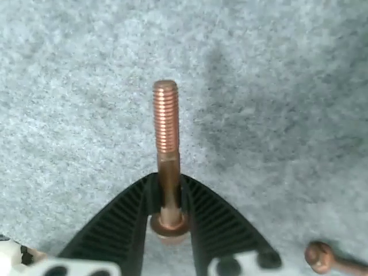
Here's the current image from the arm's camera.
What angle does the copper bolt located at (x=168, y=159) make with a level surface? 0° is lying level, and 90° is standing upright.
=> 1 degree.
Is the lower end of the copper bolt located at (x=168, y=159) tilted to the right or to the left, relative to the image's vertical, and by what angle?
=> 3 degrees to the right.
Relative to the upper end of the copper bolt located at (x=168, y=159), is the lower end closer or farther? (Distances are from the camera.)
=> Farther.
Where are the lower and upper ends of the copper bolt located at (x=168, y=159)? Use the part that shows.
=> (x=173, y=242) and (x=164, y=80)
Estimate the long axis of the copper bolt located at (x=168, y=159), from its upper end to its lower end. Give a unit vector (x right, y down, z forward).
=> x=0.01, y=0.86, z=0.52
